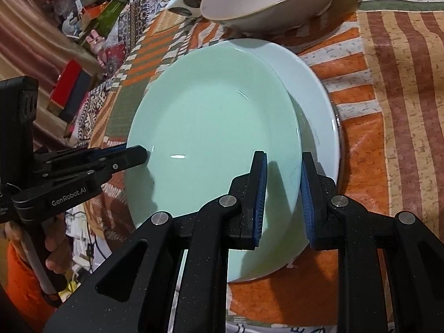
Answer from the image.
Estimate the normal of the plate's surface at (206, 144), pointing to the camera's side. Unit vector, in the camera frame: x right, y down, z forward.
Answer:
(-0.58, -0.08, -0.81)
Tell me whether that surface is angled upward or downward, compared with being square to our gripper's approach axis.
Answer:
Up
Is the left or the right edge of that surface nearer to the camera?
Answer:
Right
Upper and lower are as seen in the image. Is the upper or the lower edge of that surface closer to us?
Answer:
Lower
